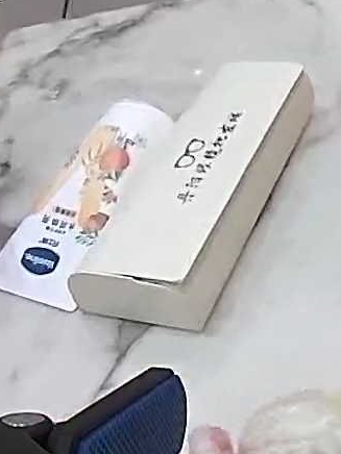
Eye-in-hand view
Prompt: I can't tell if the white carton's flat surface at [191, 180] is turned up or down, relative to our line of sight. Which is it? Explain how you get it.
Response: Normal (right, down, forward): x=-0.28, y=-0.73, z=-0.62
Result: up

